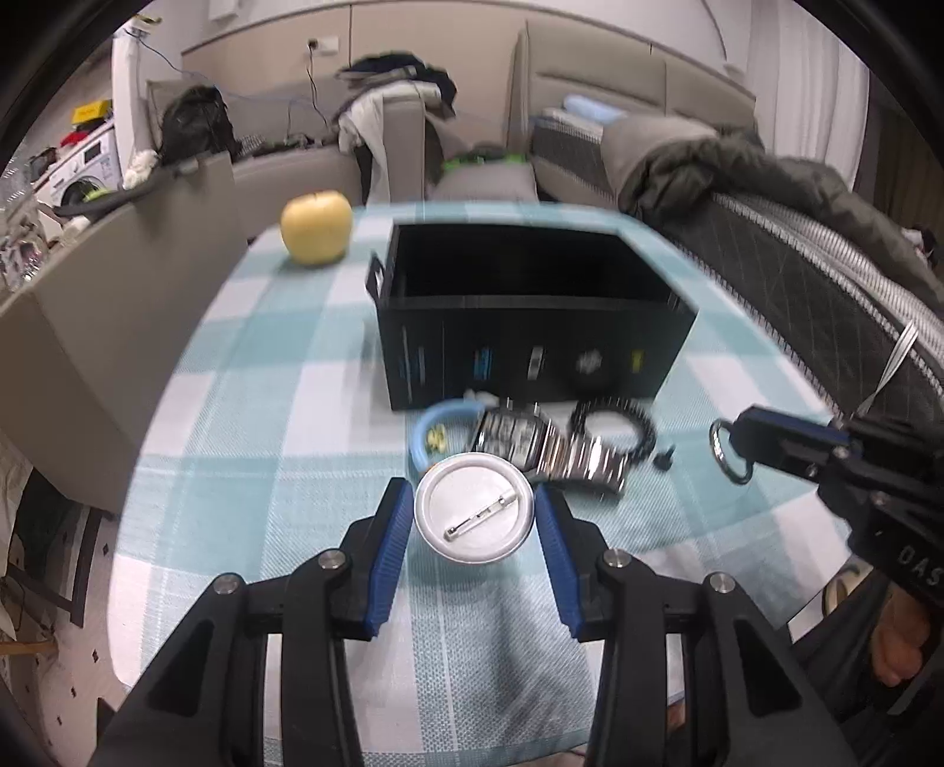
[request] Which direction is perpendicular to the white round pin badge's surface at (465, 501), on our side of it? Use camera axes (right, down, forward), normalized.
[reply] (0.00, -0.61, -0.80)
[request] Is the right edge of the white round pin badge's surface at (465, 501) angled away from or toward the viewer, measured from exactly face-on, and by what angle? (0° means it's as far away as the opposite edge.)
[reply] 1° toward the viewer
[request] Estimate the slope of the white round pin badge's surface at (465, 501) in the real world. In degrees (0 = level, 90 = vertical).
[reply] 8°
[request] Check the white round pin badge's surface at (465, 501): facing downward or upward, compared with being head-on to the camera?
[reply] upward
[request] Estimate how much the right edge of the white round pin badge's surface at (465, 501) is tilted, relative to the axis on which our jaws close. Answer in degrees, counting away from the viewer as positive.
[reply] -1
